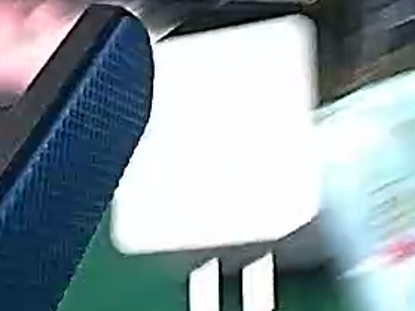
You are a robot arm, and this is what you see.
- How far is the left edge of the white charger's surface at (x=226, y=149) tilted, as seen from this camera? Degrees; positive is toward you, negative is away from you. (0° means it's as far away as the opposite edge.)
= -30
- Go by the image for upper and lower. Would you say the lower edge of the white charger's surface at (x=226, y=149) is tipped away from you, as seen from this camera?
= no
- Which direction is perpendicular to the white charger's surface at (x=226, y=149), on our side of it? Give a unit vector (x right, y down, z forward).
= [-0.47, -0.37, -0.80]
